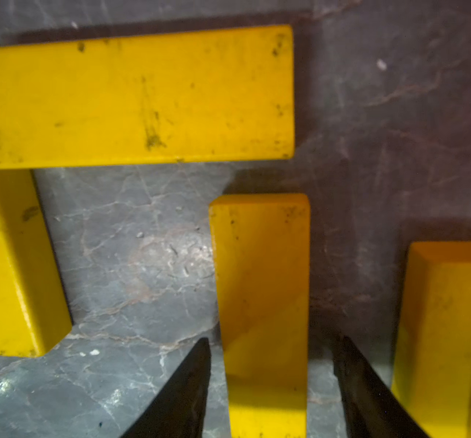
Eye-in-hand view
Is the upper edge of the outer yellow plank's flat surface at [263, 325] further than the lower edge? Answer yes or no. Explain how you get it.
Normal (right, down, forward): (-0.20, 0.28, -0.94)
Result: No
